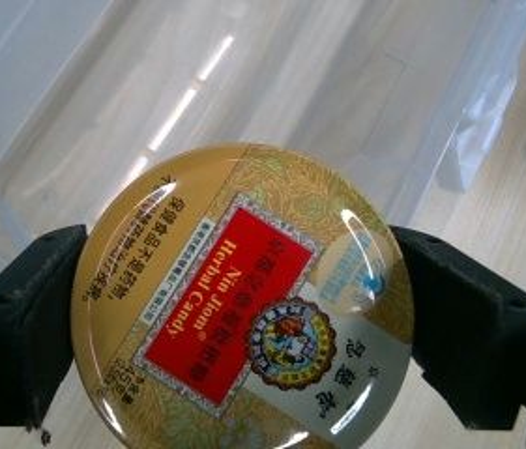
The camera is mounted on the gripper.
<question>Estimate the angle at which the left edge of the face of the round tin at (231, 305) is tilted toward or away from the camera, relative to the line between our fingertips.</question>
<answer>0°.</answer>
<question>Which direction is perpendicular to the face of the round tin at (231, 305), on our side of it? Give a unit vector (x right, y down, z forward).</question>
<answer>[0.16, -0.11, -0.98]</answer>
